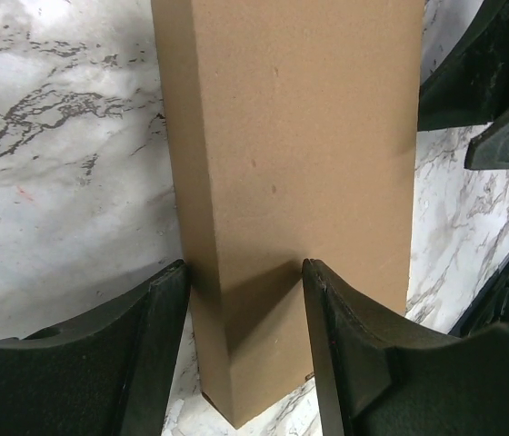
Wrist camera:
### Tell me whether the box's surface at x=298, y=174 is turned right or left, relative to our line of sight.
Right

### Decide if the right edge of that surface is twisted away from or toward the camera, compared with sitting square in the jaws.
Away

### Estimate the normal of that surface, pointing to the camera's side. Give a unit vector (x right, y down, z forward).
x=0.61, y=0.18, z=-0.77

